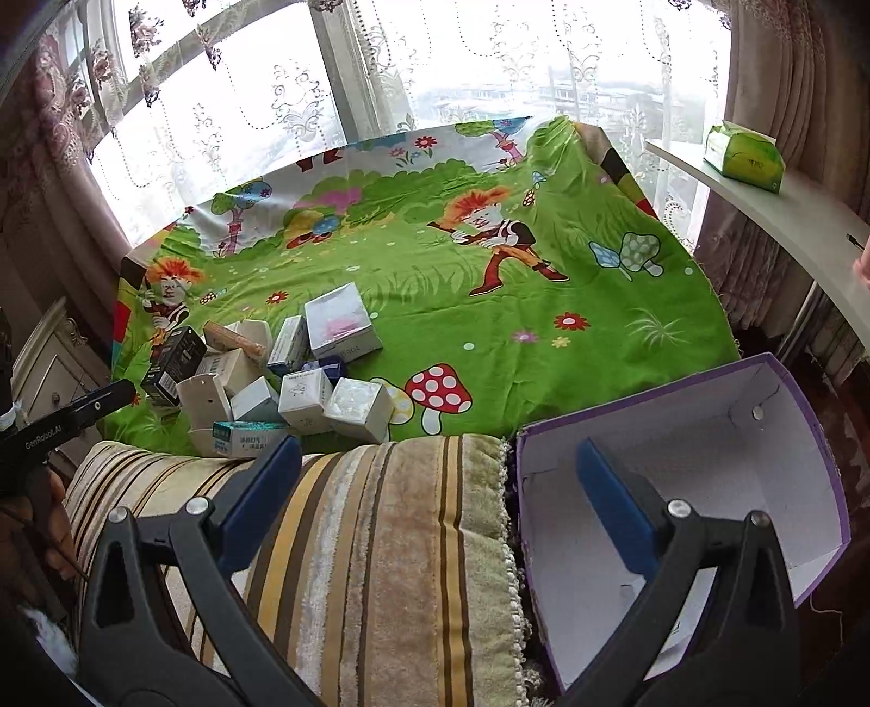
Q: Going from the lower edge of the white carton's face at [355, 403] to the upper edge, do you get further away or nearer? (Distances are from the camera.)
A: Further away.
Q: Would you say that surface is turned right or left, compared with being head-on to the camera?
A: Left.
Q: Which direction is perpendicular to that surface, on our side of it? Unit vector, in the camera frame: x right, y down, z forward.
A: [-0.24, -0.64, -0.73]
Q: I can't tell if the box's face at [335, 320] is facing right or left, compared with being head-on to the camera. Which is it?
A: Left.
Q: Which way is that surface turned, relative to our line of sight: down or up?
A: Up.
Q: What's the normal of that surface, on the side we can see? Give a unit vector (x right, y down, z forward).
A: [-0.17, -0.65, -0.74]
